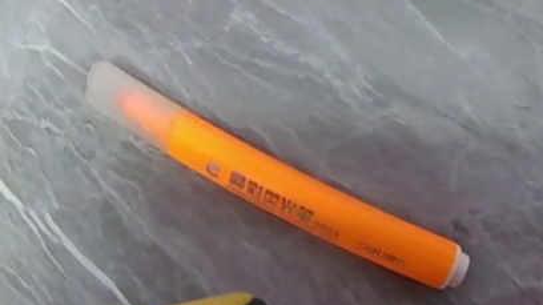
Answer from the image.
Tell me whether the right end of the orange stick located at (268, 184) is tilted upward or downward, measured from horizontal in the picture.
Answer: Downward
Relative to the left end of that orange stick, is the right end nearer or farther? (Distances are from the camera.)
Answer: Nearer
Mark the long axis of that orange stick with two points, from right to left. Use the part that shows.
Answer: (465, 273) and (87, 74)
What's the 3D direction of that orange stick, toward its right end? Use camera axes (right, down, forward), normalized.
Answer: x=0.89, y=0.43, z=-0.14
